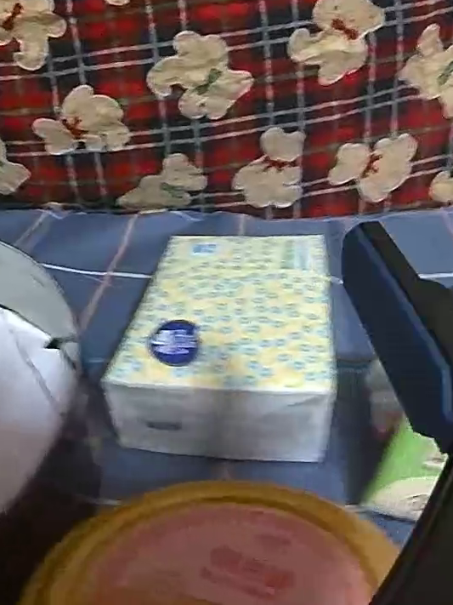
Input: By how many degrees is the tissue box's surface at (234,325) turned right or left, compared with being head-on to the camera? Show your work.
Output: Normal (right, down, forward): [-0.04, -0.79, -0.61]
Result: left by 3 deg
